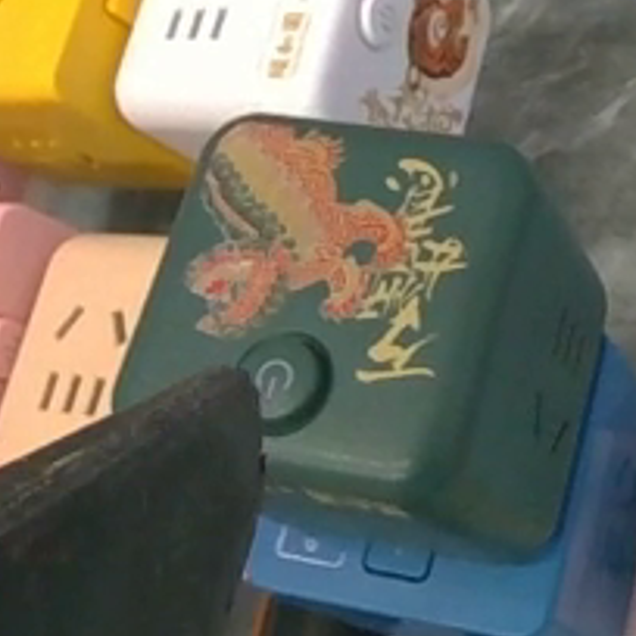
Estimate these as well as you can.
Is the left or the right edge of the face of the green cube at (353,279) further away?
The left edge
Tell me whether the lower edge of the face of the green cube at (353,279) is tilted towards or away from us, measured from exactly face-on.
Towards us
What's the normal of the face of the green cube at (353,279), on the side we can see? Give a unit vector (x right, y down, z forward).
[-0.39, -0.27, -0.88]
